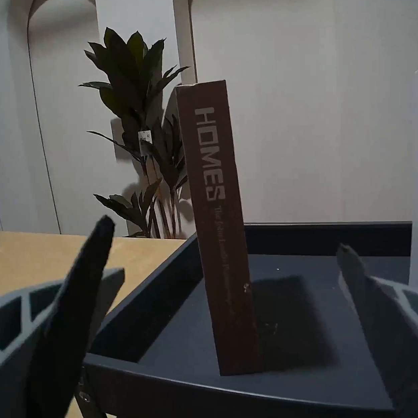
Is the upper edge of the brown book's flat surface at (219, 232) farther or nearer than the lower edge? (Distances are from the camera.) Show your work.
Normal (right, down, forward): (-0.02, 0.28, -0.96)
Result: Nearer.

